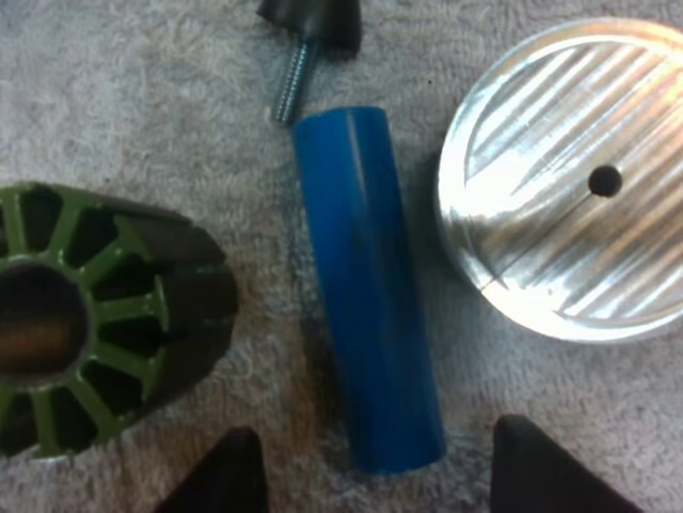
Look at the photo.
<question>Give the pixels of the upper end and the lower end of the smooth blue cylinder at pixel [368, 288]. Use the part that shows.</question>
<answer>[338, 109] and [399, 472]</answer>
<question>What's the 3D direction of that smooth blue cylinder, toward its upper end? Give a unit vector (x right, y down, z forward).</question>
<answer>x=-0.17, y=-0.99, z=-0.02</answer>
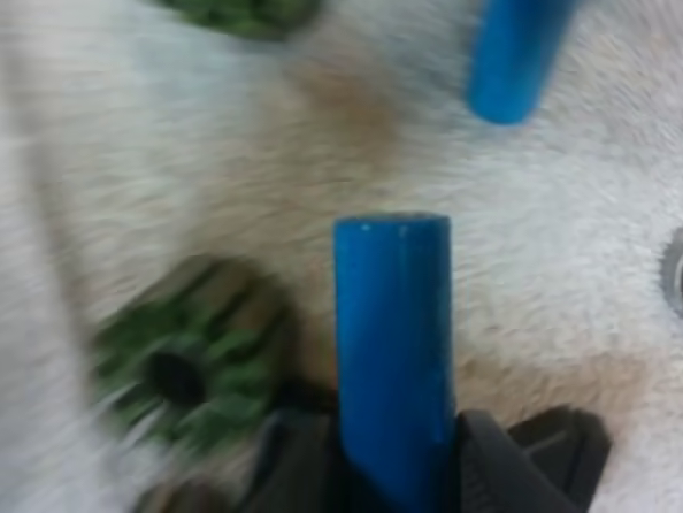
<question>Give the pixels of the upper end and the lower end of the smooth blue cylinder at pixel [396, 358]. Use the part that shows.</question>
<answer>[389, 215] and [404, 512]</answer>
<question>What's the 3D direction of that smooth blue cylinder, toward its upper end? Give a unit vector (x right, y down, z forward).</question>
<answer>x=-0.06, y=-0.99, z=-0.13</answer>
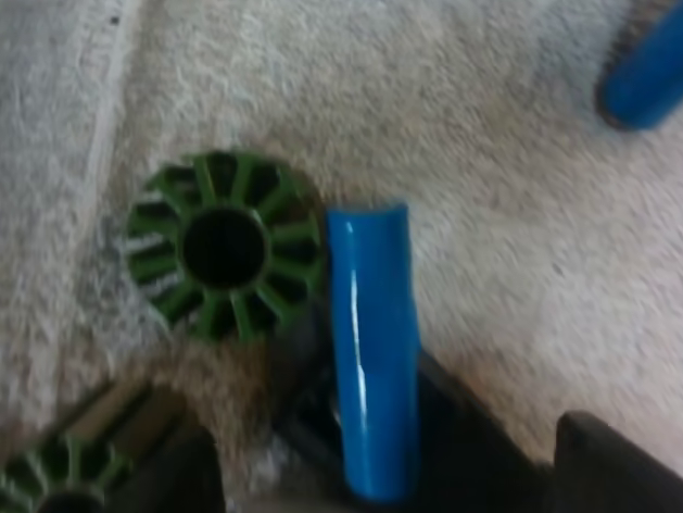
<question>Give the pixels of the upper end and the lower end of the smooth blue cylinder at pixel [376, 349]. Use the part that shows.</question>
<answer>[370, 206] and [382, 502]</answer>
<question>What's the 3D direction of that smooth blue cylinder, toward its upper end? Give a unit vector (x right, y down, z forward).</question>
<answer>x=-0.05, y=-0.96, z=-0.27</answer>
